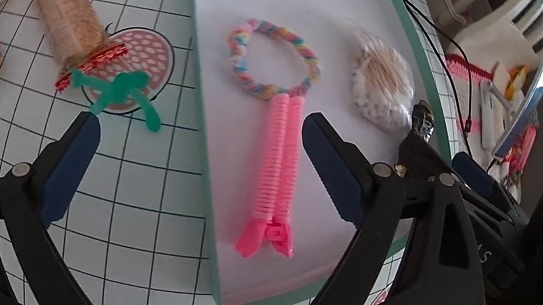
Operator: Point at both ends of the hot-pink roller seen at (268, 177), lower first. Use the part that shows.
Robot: (249, 258) and (280, 93)
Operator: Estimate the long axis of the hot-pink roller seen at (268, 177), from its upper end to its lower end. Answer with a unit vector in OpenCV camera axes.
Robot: [-0.14, 0.98, -0.12]
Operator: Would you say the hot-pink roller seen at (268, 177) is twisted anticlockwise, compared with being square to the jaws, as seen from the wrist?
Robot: no
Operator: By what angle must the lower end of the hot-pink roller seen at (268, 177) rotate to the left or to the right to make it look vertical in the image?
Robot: turn it 11 degrees to the right
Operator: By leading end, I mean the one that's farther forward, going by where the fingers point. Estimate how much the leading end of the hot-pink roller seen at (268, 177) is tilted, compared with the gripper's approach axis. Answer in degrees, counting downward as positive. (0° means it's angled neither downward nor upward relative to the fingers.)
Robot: -46
